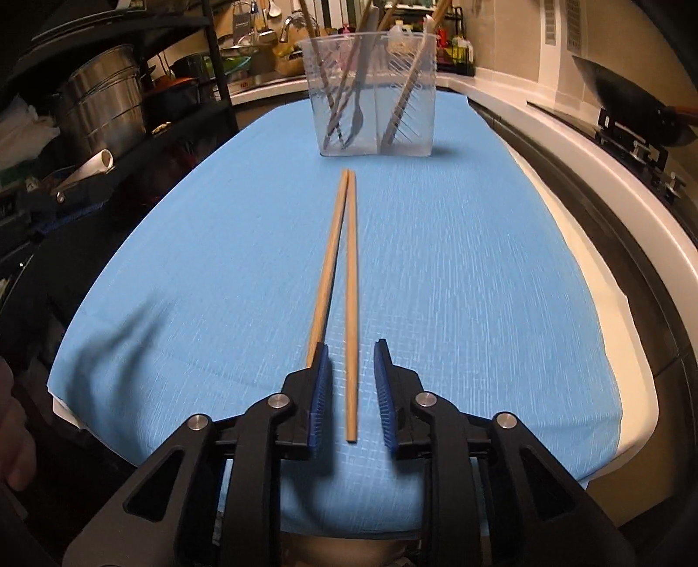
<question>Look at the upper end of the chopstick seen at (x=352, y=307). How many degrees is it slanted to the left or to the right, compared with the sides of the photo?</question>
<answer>0°</answer>
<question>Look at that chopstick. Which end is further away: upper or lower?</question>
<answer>upper</answer>
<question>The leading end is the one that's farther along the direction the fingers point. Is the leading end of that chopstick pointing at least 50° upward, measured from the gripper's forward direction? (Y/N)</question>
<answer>N</answer>
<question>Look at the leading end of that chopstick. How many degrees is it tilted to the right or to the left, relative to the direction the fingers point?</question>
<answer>1° right</answer>
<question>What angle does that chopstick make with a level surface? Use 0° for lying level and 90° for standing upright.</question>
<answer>0°</answer>
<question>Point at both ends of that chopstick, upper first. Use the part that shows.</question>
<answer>(x=351, y=171) and (x=351, y=442)</answer>
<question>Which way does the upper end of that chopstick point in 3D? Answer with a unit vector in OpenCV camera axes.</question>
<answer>(0.01, -0.75, 0.66)</answer>
